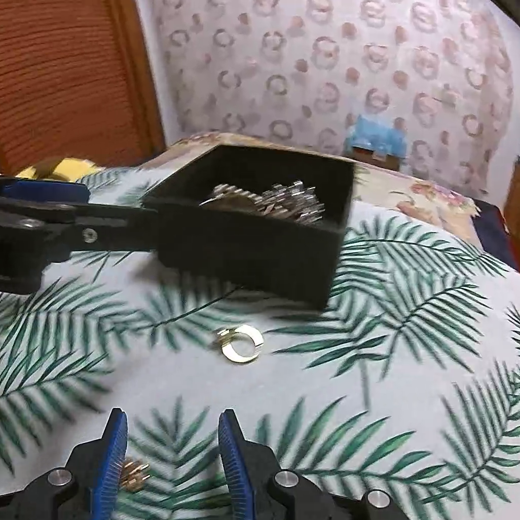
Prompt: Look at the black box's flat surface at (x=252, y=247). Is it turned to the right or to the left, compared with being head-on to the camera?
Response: to the left

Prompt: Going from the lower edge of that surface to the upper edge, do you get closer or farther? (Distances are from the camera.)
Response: closer

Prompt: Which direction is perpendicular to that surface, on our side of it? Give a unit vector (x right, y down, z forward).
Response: (-0.34, 0.57, -0.74)

